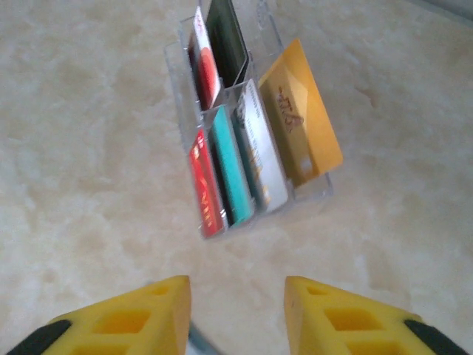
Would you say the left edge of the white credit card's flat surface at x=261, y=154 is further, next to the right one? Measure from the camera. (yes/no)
yes
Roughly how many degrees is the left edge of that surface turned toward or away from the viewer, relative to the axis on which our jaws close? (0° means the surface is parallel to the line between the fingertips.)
62° away from the viewer
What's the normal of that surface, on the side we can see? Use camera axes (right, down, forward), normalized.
x=-0.89, y=0.08, z=-0.46
